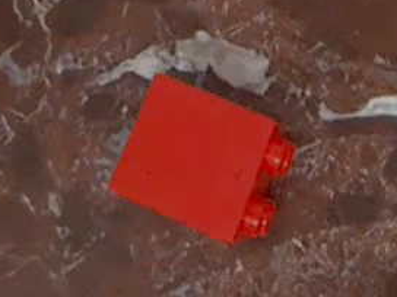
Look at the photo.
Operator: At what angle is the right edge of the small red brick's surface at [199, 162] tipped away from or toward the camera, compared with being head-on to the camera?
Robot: Toward by 11 degrees.
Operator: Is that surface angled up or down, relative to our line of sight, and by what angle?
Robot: Up by 2 degrees.
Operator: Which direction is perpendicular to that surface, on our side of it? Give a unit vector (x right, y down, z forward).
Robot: x=-0.19, y=-0.05, z=-0.98
